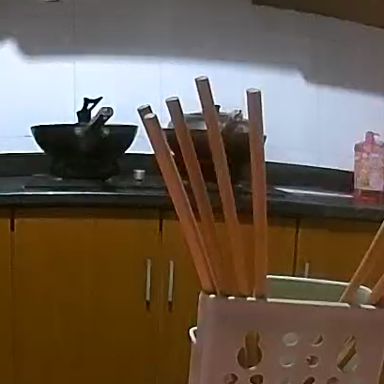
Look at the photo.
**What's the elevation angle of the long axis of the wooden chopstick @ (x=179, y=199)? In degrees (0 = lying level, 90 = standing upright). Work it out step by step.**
Ends: lower (x=210, y=293); upper (x=144, y=106)
Axis, upper to lower (right, down, forward): x=0.28, y=0.88, z=0.38
Up: x=0.05, y=-1.00, z=-0.04
Result: 61 degrees

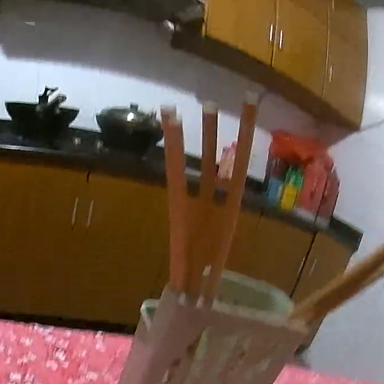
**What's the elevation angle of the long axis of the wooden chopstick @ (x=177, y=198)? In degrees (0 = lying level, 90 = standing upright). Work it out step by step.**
Ends: lower (x=179, y=292); upper (x=169, y=106)
Axis, upper to lower (right, down, forward): x=-0.01, y=0.87, z=0.49
Up: x=0.30, y=-0.95, z=-0.09
Result: 61 degrees

